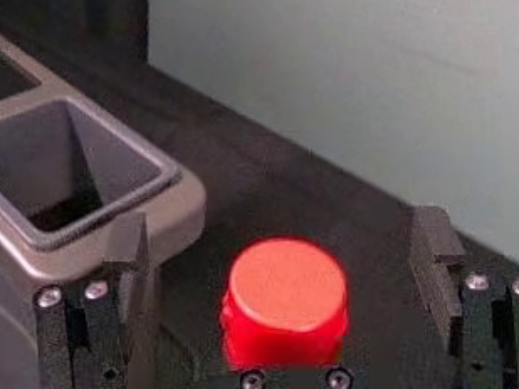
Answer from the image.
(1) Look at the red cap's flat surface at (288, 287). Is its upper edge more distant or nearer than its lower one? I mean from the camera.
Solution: More distant.
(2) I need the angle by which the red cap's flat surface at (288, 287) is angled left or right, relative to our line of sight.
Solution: 7° right.
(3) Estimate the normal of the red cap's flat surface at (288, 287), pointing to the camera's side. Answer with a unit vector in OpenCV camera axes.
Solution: x=0.07, y=-0.71, z=-0.70
